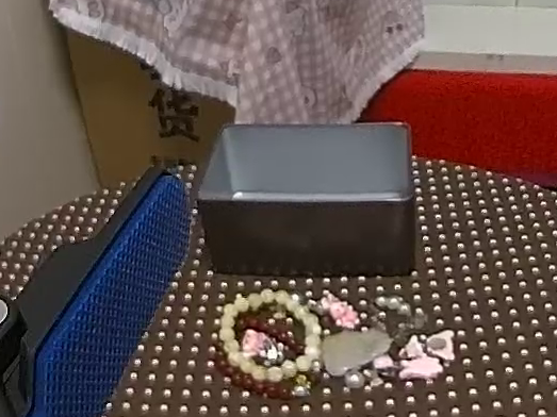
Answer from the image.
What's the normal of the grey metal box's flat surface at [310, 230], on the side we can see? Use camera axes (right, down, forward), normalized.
[-0.14, 0.62, -0.77]
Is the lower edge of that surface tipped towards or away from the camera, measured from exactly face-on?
Away from the camera
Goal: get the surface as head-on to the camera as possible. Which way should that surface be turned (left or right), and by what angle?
Turn it right by 7 degrees
